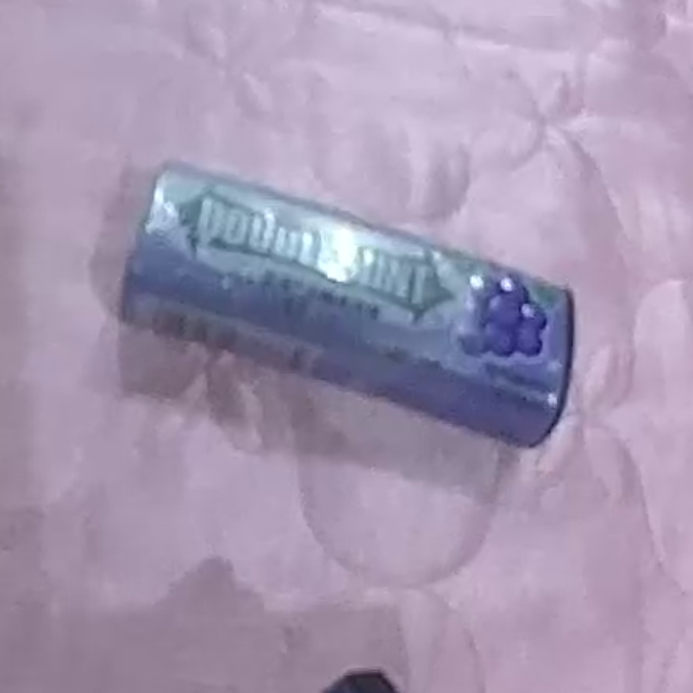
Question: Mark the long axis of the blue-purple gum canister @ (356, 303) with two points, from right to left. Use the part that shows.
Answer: (573, 385) and (134, 229)

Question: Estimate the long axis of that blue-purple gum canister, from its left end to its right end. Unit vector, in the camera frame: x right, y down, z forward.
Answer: x=0.94, y=0.32, z=0.14

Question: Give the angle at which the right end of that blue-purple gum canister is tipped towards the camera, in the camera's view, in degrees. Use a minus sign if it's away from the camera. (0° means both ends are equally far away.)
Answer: -8

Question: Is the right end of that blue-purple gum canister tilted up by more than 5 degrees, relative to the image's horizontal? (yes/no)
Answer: No

